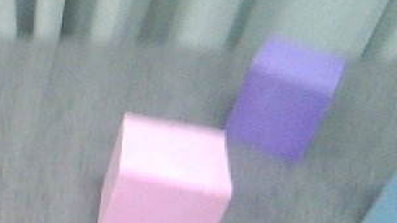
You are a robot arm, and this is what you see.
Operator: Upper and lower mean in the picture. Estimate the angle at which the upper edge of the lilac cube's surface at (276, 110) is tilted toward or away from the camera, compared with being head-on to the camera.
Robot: Toward the camera by 23°.
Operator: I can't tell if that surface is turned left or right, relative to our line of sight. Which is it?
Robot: Left.
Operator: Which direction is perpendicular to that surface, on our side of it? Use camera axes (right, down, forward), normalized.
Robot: x=-0.27, y=0.38, z=-0.88
